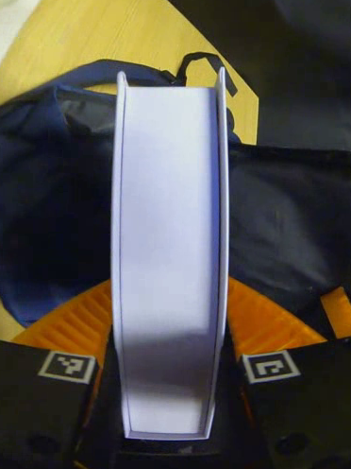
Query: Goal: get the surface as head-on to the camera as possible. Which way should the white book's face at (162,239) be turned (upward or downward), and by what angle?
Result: Turn it 4 degrees upward
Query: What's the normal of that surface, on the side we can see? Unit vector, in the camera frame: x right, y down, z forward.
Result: (0.03, 0.05, -1.00)
